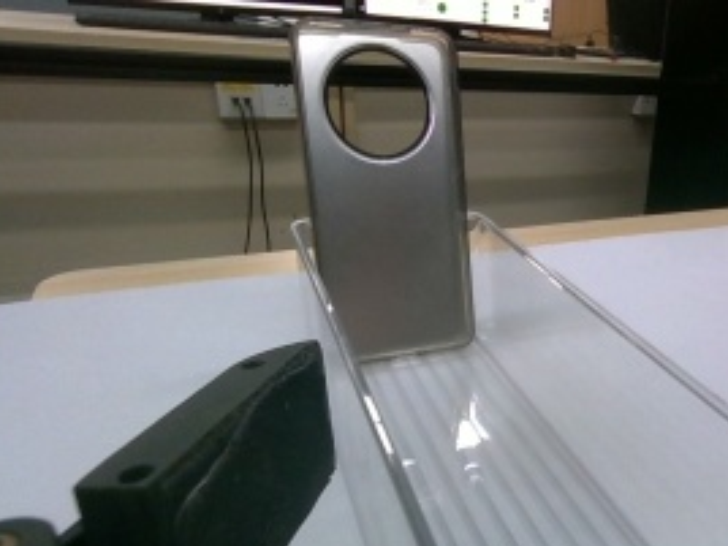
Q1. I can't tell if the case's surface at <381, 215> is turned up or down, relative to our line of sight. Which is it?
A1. Down

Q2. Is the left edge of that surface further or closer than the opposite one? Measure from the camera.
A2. Closer

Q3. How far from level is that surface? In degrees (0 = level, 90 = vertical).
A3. 81°

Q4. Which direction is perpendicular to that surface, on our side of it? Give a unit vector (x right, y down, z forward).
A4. x=0.15, y=0.23, z=-0.96

